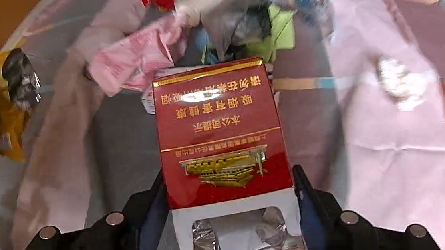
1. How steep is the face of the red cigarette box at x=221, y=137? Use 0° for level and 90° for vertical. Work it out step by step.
Normal (right, down, forward): x=-0.06, y=-0.22, z=-0.97
Up: x=-0.16, y=-0.50, z=-0.85
Result: 19°
